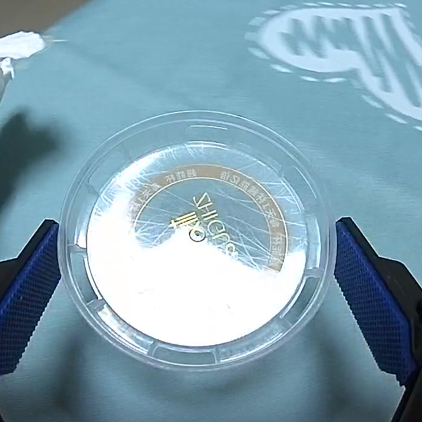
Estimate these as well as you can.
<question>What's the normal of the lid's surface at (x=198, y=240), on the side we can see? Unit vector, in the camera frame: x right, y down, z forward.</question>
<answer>[0.05, -0.29, -0.95]</answer>
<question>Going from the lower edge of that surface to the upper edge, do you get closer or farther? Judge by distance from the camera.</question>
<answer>Farther</answer>
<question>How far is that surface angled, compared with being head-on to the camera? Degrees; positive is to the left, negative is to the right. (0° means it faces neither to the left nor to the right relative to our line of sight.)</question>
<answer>-1</answer>
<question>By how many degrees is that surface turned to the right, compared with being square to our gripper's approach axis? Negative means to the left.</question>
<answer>1</answer>
